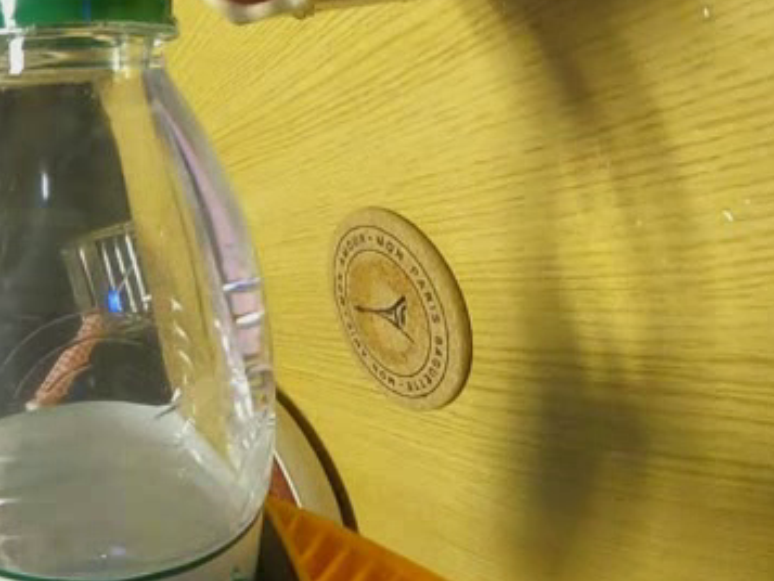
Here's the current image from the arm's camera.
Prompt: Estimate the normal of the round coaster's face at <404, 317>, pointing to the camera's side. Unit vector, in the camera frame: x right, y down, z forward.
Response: x=-0.83, y=0.32, z=-0.45

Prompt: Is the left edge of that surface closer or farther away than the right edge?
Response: farther away

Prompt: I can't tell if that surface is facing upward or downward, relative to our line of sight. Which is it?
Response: downward

